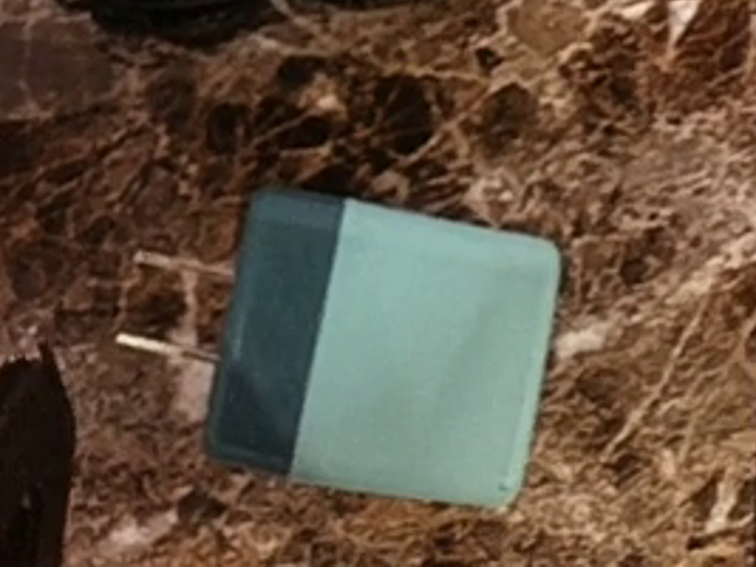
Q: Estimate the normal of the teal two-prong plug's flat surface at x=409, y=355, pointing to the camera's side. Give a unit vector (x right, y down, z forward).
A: (0.10, 0.04, -0.99)
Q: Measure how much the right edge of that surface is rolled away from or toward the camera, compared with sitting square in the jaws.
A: Away by 5°
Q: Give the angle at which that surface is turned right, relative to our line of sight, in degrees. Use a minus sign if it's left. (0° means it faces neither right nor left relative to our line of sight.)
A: 8
